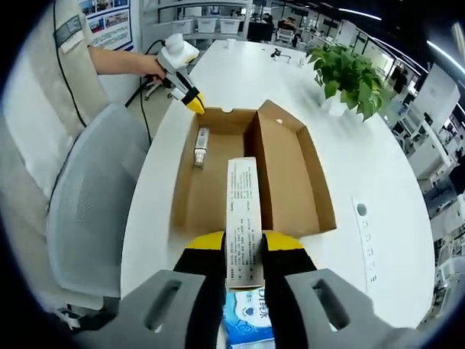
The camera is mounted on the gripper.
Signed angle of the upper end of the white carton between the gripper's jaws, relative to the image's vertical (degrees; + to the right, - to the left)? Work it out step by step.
Ends: upper 243,157; lower 244,289
Result: -1

